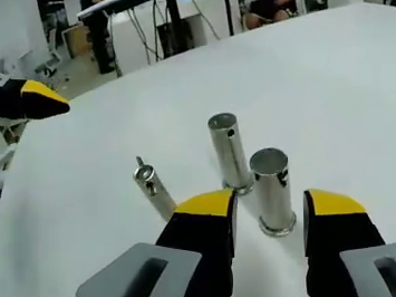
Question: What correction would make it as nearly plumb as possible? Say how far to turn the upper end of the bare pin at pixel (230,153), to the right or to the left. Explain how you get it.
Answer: Ends: upper (219,113); lower (242,192)
Axis, lower to upper (right, down, forward): x=-0.28, y=-0.75, z=-0.60
Up: x=-0.26, y=-0.74, z=-0.62
Result: turn it 1 degree right

